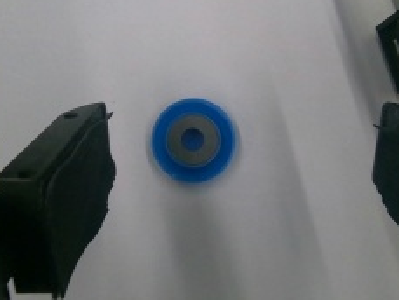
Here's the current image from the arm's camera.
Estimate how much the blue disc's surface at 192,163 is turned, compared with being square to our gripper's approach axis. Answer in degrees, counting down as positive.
-26
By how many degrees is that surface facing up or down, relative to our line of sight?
0°.
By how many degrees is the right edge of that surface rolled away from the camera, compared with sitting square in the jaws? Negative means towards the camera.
-4
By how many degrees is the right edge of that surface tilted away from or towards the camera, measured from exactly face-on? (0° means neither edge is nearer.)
6° towards.
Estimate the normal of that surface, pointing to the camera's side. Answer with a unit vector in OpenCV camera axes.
(-0.09, -0.03, -1.00)
